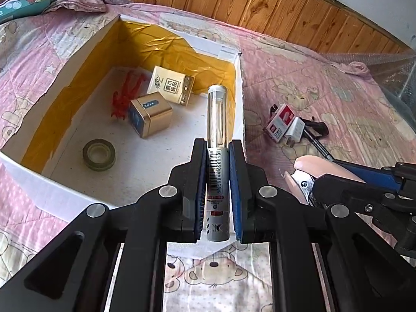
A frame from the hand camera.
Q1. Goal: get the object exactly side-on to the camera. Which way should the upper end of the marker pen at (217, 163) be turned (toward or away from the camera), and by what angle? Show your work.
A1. Ends: upper (218, 85); lower (217, 241)
Axis, lower to upper (right, down, forward): [0.02, -0.99, 0.11]
Result: Turn it 5 deg toward the camera.

